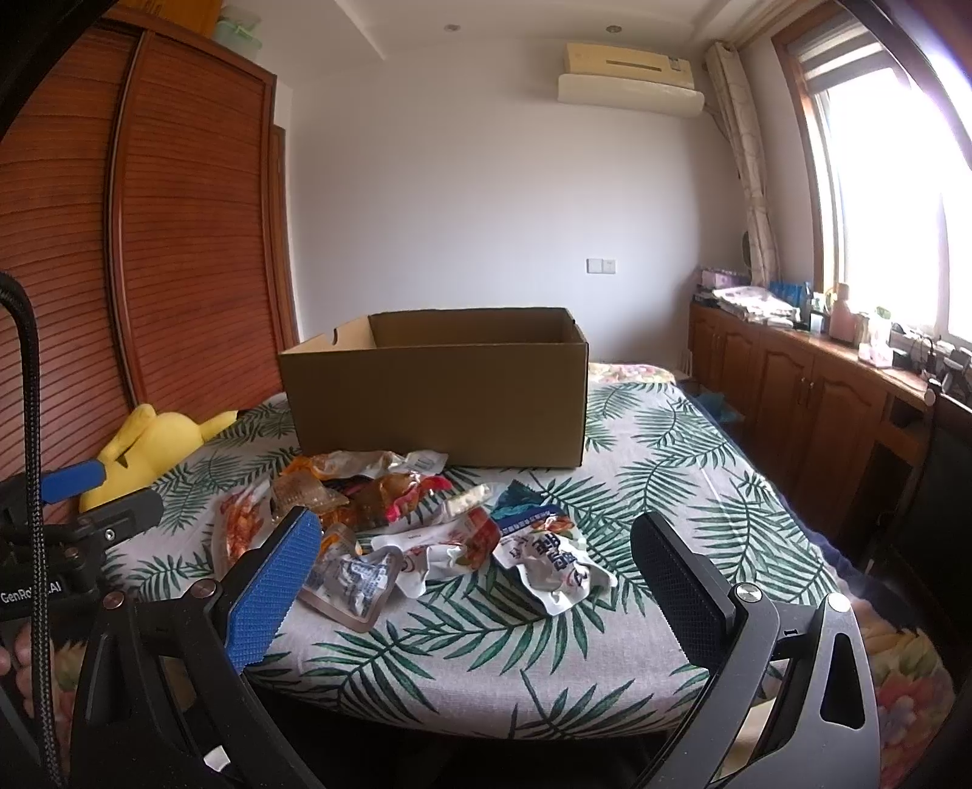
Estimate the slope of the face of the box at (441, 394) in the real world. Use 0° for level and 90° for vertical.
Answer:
88 degrees
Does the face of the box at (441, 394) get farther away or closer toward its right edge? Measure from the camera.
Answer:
closer
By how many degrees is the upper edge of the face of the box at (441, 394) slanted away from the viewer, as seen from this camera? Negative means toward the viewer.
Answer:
-24
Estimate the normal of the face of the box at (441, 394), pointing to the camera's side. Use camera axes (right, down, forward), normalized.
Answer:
[-0.12, 0.40, -0.91]
